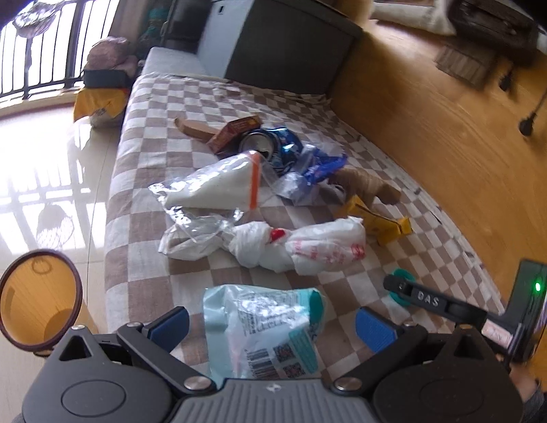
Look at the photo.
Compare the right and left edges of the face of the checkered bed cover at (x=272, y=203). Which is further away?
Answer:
The right edge.
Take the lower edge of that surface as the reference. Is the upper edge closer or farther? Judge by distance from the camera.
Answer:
Farther.
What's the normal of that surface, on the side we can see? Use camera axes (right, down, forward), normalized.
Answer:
(0.34, -0.72, -0.60)
